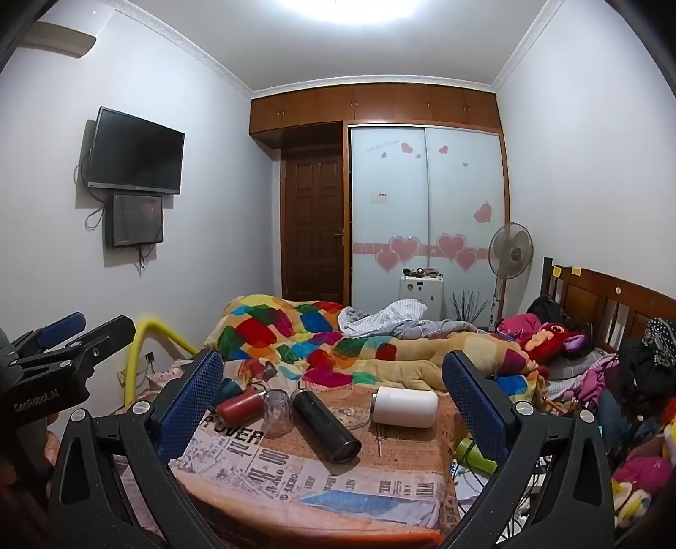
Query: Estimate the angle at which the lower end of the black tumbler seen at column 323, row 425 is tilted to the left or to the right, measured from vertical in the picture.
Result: 39° right.
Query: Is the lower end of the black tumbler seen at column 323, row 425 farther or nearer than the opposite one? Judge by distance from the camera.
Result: Nearer.
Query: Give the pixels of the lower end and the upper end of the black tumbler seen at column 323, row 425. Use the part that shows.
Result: column 352, row 459 and column 296, row 390
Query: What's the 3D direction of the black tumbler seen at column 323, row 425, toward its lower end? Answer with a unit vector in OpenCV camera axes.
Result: (0.52, 0.19, -0.83)
